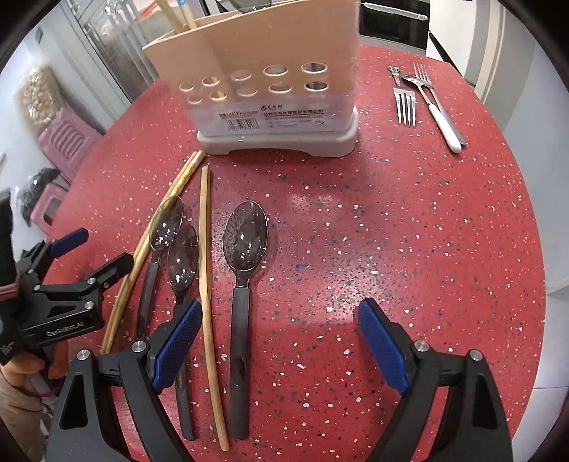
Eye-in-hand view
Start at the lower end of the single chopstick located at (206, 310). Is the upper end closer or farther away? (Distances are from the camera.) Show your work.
Ends: upper (208, 165); lower (227, 451)
Axis, lower to upper (right, down, forward): (-0.14, -0.88, 0.45)
Result: farther away
